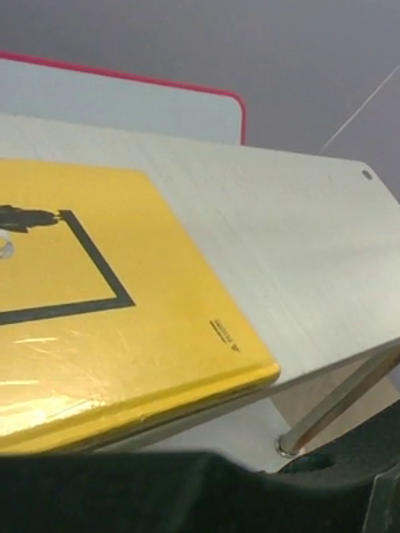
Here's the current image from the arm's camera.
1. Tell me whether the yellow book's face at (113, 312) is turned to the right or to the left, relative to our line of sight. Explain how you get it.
Normal (right, down, forward): [0.48, -0.63, -0.61]
Result: right
